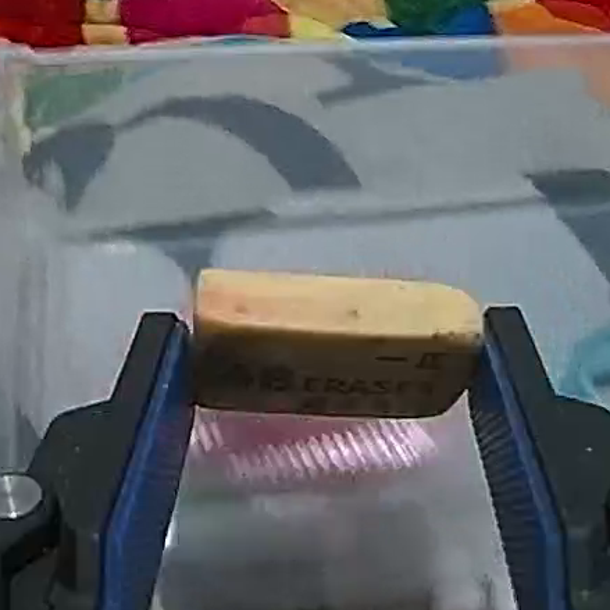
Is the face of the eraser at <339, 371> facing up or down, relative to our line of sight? Down
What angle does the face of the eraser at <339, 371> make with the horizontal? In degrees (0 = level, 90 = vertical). 88°
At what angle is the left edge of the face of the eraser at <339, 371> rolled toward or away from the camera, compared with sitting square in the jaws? 0°
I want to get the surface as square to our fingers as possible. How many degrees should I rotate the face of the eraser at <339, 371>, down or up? Turn it 22° up
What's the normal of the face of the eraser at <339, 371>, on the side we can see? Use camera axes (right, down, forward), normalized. [-0.02, 0.77, -0.64]
